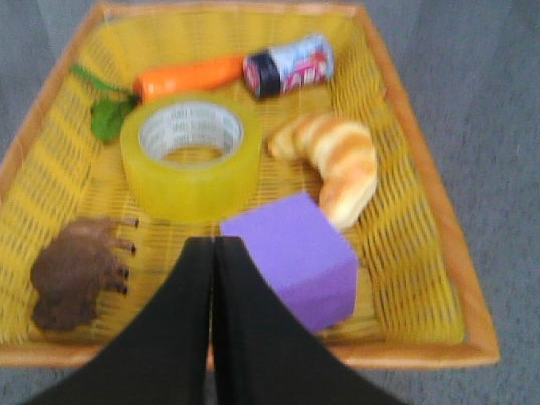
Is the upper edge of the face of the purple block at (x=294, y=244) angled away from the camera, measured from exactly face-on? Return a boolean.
true
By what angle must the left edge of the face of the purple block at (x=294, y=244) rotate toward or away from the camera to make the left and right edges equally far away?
turn it toward the camera by 1 degree
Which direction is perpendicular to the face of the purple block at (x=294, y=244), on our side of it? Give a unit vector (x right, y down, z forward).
[-0.05, -0.71, -0.70]
